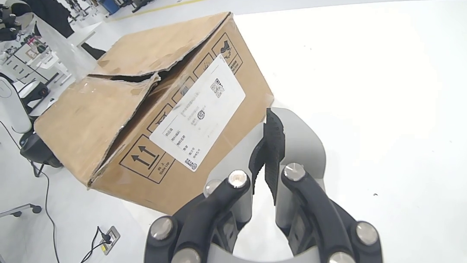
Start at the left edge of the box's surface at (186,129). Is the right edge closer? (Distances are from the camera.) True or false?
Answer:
False.
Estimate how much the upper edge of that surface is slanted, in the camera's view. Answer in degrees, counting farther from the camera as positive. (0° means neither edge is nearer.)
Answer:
-14
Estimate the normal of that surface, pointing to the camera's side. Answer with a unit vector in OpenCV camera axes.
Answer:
(0.72, 0.20, -0.67)
